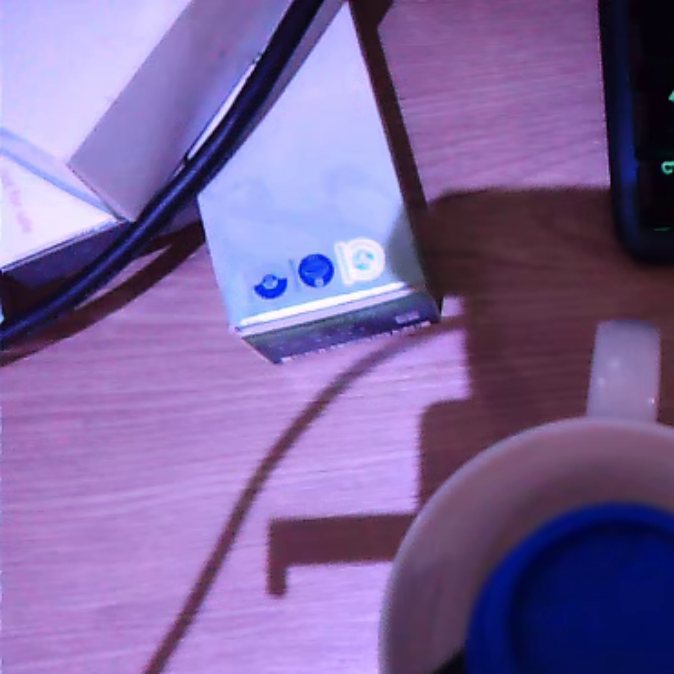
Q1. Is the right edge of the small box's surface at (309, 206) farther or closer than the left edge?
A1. closer

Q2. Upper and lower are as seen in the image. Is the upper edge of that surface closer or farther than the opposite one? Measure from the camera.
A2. farther

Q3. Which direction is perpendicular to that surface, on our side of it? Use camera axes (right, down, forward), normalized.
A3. x=-0.23, y=-0.28, z=-0.93

